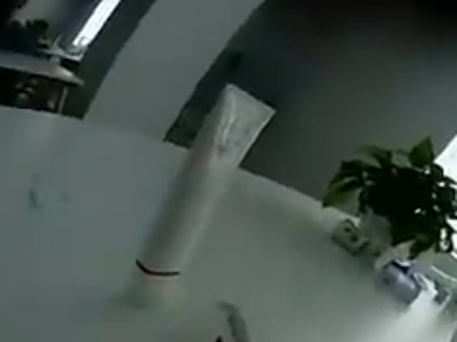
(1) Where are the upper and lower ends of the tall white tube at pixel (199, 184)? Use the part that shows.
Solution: (253, 94) and (155, 279)
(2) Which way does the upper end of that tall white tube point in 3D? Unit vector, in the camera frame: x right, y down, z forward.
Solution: [0.46, -0.88, -0.11]
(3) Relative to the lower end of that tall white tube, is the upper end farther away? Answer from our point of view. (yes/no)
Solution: no
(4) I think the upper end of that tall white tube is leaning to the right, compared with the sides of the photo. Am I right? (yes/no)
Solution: yes
